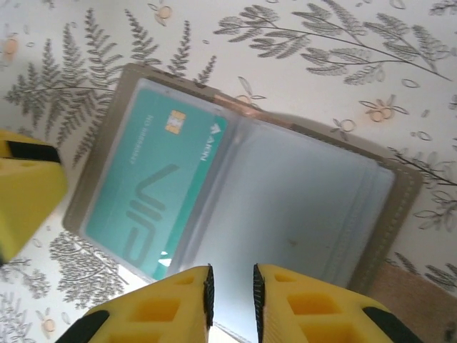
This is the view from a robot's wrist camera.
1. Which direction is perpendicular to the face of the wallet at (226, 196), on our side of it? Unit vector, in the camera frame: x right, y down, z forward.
(-0.29, -0.04, -0.95)
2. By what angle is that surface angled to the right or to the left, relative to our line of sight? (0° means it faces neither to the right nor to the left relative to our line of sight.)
left by 17°
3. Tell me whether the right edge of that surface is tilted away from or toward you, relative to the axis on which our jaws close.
toward
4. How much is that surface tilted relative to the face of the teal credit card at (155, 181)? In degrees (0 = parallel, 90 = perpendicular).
2°
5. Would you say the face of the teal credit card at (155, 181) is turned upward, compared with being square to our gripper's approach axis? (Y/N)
Y
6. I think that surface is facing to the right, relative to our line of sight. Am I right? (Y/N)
N
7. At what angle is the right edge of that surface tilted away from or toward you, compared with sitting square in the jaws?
toward by 18°
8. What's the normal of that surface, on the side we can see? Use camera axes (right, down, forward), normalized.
(-0.31, -0.06, -0.95)
